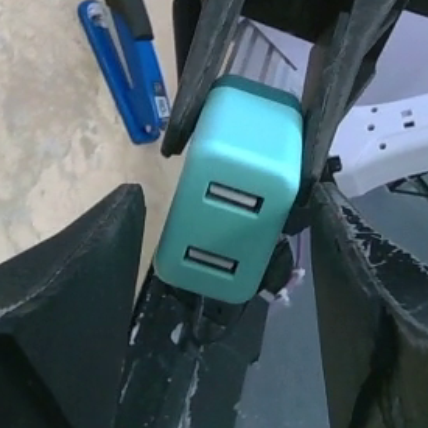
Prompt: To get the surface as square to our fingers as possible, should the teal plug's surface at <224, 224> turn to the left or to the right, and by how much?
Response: Turn it 6 degrees to the right.

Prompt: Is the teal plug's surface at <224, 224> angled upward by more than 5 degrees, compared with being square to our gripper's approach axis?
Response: Yes.

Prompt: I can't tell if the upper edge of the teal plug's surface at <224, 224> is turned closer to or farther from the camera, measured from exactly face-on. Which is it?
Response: Closer to the camera.

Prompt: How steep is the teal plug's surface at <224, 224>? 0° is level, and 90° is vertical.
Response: 74 degrees.

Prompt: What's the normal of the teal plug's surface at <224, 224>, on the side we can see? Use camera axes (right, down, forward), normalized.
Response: [-0.14, 0.54, -0.83]

